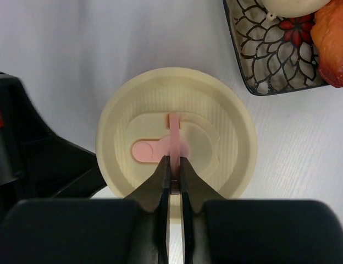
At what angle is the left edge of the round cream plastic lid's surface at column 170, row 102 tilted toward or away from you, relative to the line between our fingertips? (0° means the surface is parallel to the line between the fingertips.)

5° away from me

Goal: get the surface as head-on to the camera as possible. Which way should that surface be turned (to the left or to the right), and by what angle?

turn it 7° to the right

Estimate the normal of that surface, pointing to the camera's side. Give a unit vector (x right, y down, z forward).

(-0.12, 0.21, -0.97)

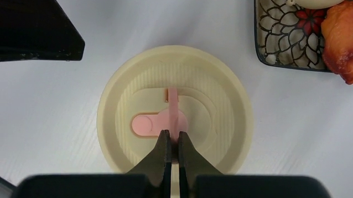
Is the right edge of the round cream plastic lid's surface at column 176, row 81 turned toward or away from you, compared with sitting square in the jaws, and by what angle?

6° toward me

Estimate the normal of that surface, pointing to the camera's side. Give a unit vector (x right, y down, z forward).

(-0.11, -0.02, -0.99)

